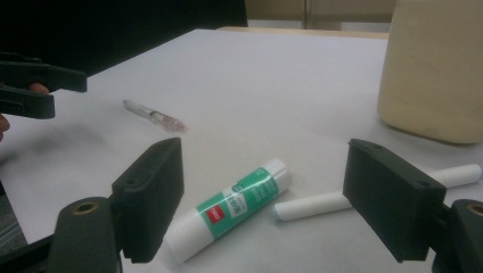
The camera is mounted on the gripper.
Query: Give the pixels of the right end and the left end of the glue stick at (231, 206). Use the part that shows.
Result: (287, 169) and (169, 247)
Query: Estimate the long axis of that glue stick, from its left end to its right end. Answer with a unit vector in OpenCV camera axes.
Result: x=0.82, y=-0.45, z=0.37
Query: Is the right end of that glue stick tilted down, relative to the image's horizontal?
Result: no
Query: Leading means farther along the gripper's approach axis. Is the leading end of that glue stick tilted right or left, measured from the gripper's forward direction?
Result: right
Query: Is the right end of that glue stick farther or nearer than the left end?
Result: farther
